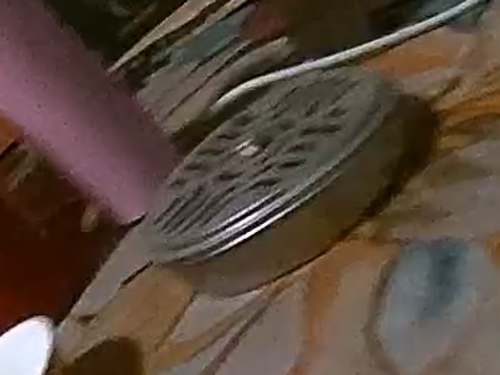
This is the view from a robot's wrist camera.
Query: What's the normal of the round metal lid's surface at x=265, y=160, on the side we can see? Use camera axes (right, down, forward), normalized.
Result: (-0.58, -0.71, -0.40)
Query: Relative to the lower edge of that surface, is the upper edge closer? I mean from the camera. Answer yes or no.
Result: No
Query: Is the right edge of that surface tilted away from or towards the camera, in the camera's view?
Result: Towards the camera
